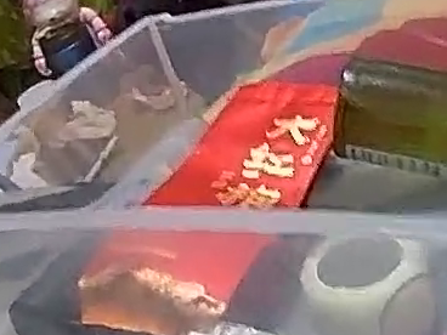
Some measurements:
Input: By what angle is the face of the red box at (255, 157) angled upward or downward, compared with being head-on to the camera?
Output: up by 46 deg
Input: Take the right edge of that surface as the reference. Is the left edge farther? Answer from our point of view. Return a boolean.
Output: true
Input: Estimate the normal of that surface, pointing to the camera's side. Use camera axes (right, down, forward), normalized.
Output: [-0.21, -0.70, -0.69]
